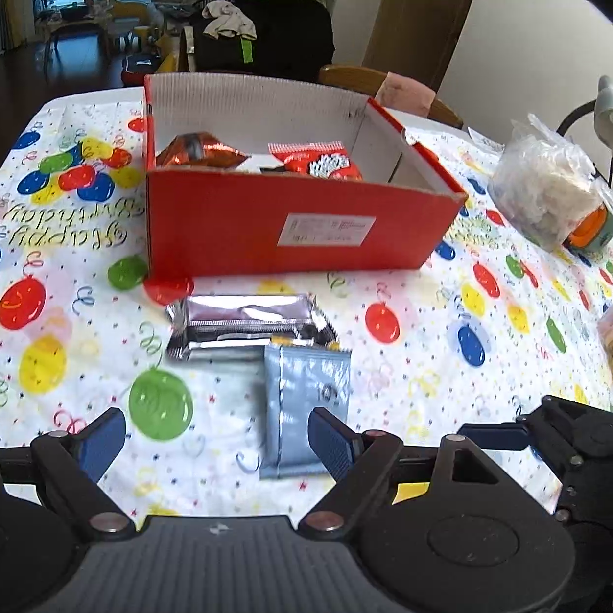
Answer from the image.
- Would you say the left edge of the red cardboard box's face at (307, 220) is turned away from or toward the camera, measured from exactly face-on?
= Toward the camera.
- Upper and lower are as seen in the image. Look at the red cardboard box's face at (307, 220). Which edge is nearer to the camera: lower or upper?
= The upper edge.
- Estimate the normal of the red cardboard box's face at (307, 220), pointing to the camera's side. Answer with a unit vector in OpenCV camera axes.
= x=0.27, y=0.84, z=-0.48
